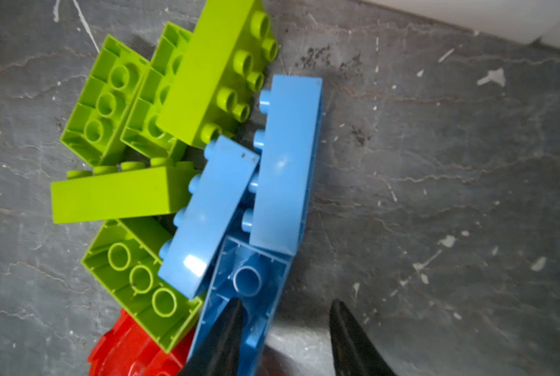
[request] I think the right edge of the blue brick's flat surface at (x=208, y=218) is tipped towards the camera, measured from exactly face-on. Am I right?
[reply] Yes
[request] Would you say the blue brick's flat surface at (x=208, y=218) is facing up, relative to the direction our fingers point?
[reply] Yes
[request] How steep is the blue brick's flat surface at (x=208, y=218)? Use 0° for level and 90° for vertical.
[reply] 1 degree
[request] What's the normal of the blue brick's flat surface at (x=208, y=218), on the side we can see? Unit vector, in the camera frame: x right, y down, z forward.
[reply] [-0.20, 0.01, -0.98]
